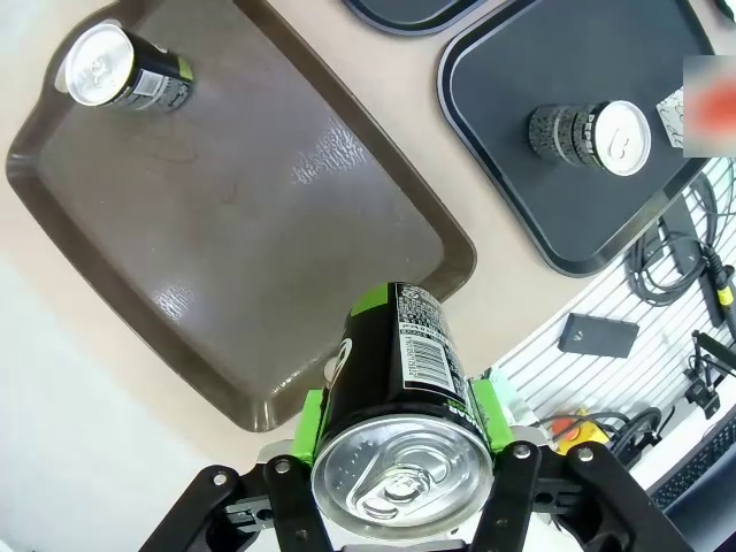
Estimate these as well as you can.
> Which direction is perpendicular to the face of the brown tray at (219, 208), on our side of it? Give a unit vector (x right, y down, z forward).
x=0.08, y=0.33, z=-0.94
